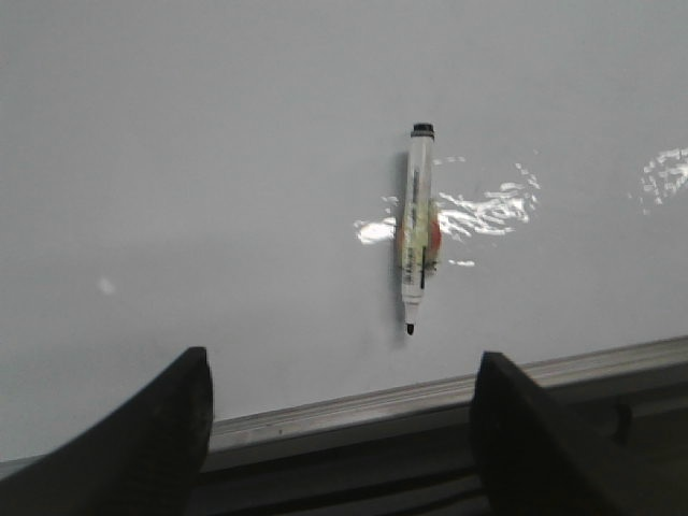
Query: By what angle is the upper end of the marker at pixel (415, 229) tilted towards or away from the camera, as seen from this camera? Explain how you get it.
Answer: Ends: upper (422, 123); lower (409, 333)
Axis, lower to upper (right, down, forward): x=0.06, y=-1.00, z=-0.08
Result: 1° towards
